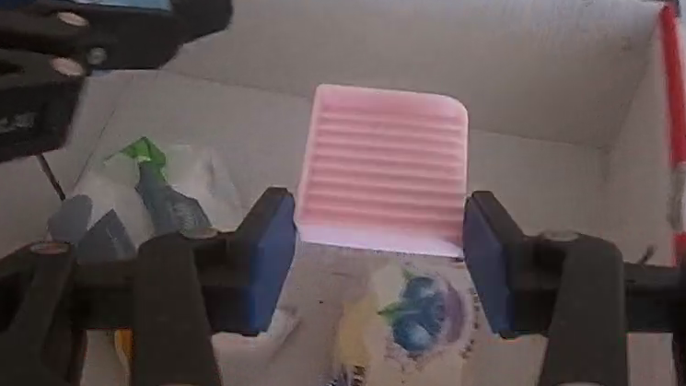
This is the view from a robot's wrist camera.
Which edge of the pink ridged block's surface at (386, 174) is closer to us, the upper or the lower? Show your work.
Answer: Normal (right, down, forward): x=-0.03, y=-0.39, z=-0.92
Result: Lower.
